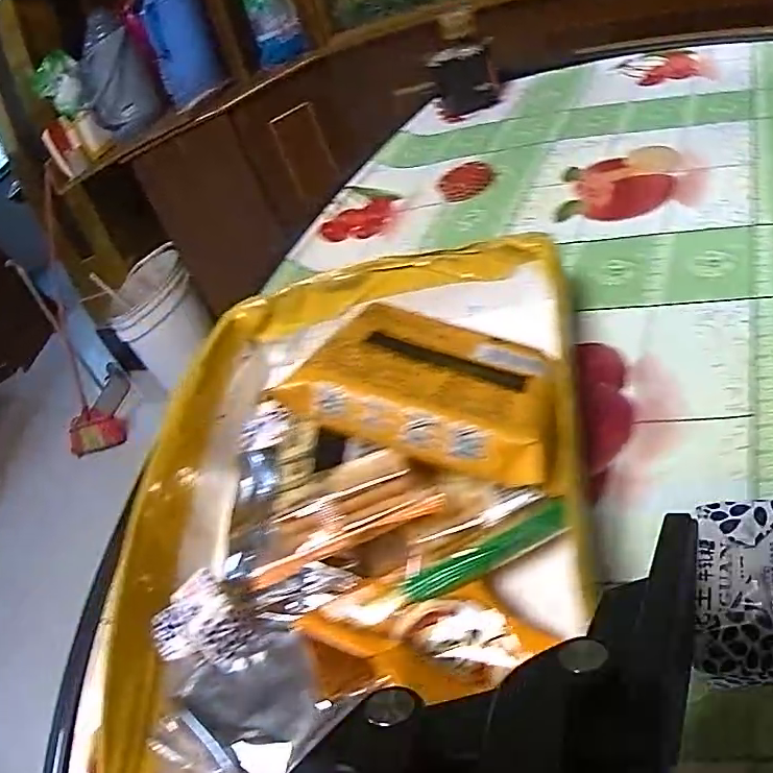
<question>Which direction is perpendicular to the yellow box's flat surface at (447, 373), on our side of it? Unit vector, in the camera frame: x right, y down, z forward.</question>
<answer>x=0.12, y=-0.85, z=-0.51</answer>
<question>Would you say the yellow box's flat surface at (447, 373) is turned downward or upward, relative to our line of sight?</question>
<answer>Up</answer>
